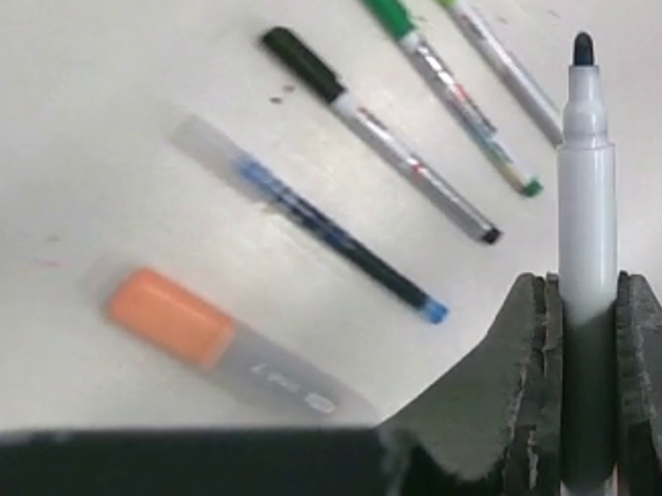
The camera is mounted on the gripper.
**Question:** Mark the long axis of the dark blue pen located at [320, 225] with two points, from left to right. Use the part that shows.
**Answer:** [187, 123] and [442, 319]

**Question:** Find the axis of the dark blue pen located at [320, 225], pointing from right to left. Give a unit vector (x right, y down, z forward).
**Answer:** [-0.78, -0.62, -0.06]

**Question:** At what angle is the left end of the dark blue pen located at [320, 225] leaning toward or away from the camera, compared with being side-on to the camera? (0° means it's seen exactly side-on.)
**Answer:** 2 degrees toward the camera

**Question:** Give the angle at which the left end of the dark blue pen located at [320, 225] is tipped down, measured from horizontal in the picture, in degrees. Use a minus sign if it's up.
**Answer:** -38

